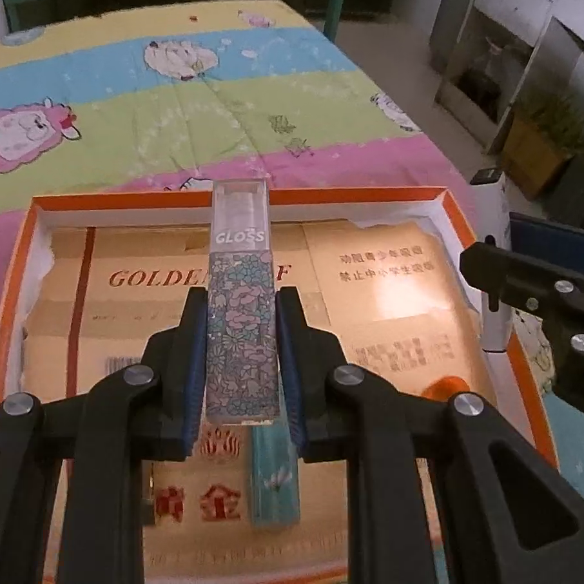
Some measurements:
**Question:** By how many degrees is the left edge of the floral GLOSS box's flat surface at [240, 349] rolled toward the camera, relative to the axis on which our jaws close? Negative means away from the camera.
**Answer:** 0

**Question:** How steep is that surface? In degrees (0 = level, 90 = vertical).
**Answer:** 9°

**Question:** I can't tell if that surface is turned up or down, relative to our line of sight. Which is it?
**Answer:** up

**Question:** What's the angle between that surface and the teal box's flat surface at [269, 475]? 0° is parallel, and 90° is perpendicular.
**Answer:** 10°

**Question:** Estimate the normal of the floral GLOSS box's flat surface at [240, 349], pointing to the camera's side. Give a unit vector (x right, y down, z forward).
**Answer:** [0.12, -0.37, -0.92]

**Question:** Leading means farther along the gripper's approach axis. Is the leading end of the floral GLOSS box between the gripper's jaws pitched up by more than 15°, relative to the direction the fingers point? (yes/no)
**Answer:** yes

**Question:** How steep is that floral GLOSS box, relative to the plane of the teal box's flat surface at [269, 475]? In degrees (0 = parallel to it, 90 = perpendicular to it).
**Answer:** 0°

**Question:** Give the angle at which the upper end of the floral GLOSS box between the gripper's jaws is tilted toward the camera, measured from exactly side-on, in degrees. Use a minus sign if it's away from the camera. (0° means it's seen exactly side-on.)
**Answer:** -25

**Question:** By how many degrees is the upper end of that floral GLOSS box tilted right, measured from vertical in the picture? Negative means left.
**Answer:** 0

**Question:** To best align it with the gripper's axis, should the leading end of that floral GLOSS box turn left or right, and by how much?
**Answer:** 0°

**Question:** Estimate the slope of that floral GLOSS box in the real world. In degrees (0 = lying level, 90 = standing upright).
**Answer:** 5°

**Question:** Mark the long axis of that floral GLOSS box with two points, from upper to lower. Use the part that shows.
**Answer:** [241, 179] and [241, 426]

